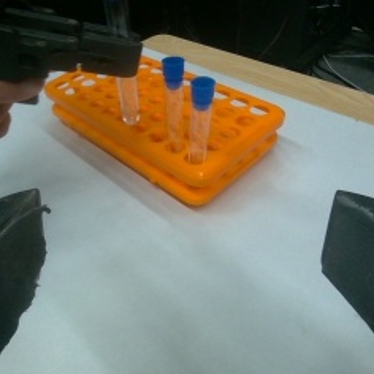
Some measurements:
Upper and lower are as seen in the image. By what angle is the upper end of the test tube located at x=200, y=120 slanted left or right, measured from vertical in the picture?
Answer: right by 5 degrees
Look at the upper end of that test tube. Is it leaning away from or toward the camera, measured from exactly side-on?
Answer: toward
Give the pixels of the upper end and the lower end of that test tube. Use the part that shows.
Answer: x=204, y=76 and x=196, y=163
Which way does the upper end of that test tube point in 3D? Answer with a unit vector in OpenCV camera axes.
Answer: (0.05, -0.65, -0.76)
